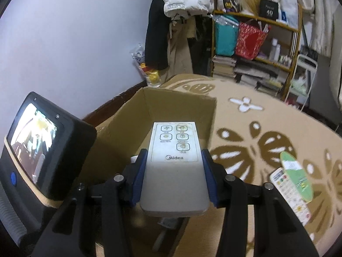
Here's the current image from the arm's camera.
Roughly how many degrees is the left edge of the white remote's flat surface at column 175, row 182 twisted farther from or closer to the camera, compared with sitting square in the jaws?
closer by 1°
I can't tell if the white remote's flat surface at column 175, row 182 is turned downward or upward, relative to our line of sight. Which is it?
up
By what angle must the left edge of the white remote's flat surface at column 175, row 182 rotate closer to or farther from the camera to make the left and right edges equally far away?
turn it farther from the camera by 1°
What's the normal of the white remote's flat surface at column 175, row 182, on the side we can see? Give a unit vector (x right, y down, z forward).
[0.00, -0.68, -0.73]
